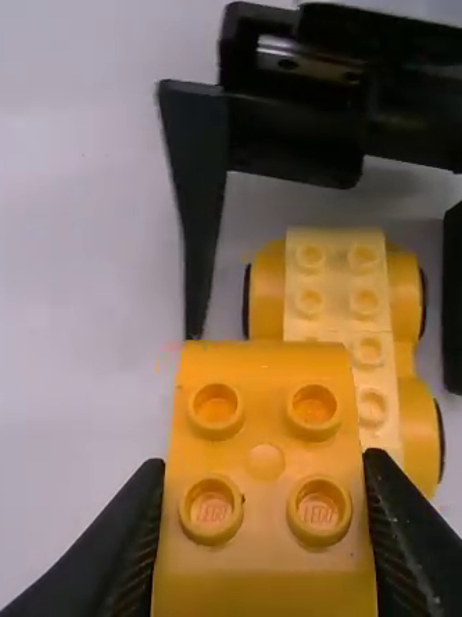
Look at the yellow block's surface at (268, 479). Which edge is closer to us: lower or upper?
lower
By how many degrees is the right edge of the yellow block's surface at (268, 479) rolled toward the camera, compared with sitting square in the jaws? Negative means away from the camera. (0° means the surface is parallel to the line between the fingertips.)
-1
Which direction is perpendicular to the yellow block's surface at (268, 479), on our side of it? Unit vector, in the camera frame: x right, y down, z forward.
[-0.03, -0.55, -0.84]
